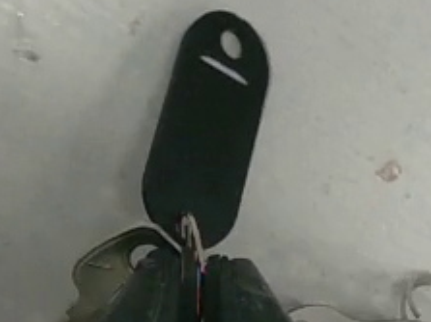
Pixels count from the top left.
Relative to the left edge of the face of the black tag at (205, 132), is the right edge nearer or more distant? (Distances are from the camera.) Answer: more distant
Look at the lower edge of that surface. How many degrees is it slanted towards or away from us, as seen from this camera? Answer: away by 3 deg
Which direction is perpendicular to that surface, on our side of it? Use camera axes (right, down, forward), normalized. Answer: x=0.29, y=0.09, z=-0.95
